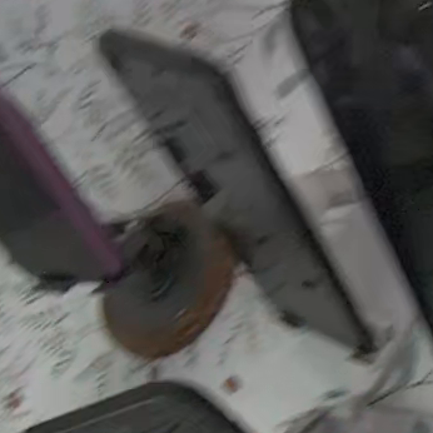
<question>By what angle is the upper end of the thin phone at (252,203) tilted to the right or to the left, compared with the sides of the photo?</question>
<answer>33° left</answer>
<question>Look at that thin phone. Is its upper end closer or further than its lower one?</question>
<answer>closer</answer>
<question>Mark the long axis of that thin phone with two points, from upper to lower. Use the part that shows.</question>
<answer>(127,15) and (356,361)</answer>
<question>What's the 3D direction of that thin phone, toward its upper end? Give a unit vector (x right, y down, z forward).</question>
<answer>[-0.52, -0.70, -0.50]</answer>
